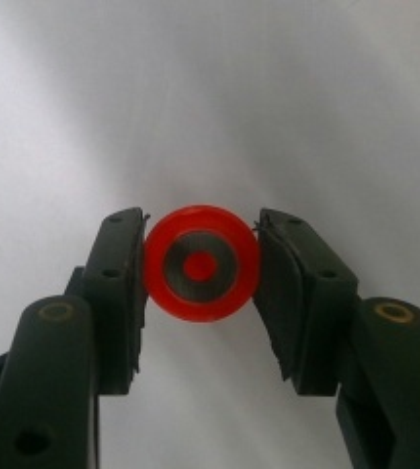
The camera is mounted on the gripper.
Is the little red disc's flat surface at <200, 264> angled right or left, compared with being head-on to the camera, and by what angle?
5° right.

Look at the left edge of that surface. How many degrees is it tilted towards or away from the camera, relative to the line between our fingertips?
0°.

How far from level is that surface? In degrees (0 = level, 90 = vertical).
11°.

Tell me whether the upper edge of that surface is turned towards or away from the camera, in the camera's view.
Towards the camera.

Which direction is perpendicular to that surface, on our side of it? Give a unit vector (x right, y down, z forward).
(0.11, 0.16, -0.98)

